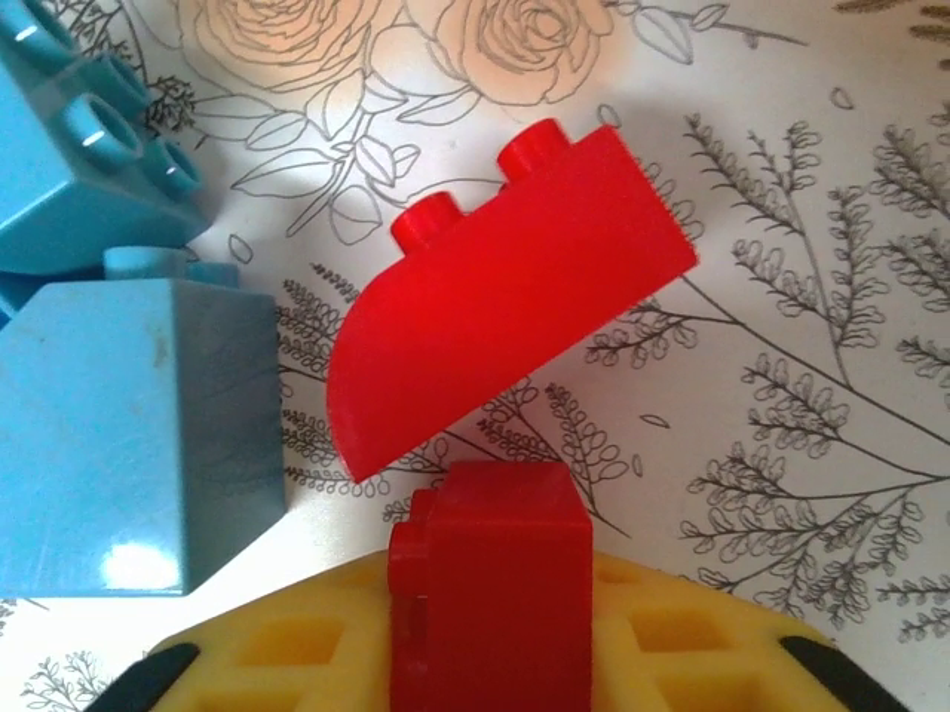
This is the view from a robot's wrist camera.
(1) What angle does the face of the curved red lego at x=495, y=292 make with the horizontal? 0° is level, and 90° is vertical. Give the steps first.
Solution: Normal (right, down, forward): (-0.05, 0.03, -1.00)
Up: (-0.05, 0.04, -1.00)
Result: 1 degree.
